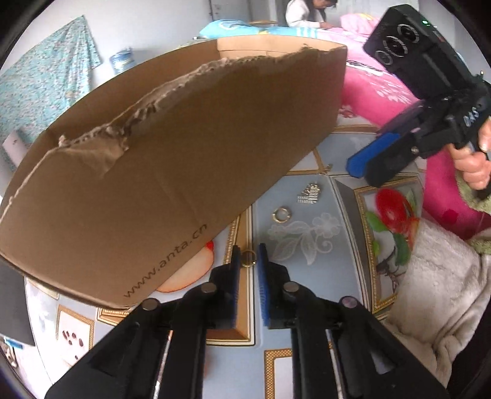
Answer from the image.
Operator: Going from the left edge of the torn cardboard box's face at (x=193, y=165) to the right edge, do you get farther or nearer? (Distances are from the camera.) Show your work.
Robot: Normal (right, down, forward): x=0.71, y=0.53, z=-0.45
Result: Farther
